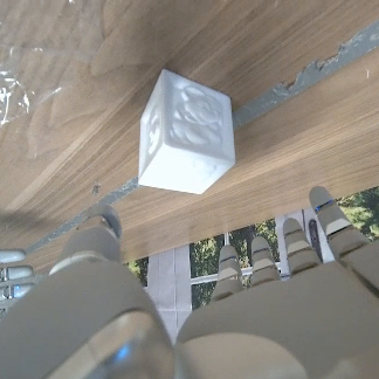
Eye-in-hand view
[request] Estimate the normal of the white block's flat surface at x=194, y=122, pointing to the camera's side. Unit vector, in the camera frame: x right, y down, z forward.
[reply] (0.41, -0.35, -0.84)
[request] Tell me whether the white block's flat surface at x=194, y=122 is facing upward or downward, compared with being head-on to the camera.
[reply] Upward.
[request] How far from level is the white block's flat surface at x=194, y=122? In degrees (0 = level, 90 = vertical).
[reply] 88°.
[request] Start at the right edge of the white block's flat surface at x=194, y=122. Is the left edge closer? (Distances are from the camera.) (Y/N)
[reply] Y
